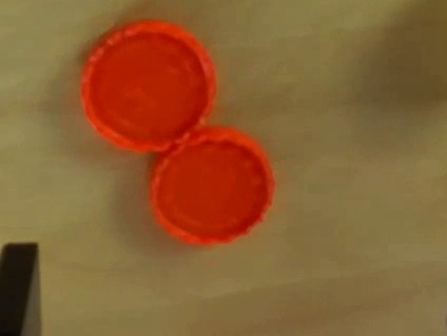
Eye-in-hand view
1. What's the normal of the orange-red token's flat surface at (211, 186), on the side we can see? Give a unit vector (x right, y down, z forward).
(0.21, 0.50, -0.84)
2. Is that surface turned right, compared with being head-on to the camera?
yes
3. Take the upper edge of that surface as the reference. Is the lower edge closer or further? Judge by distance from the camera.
further
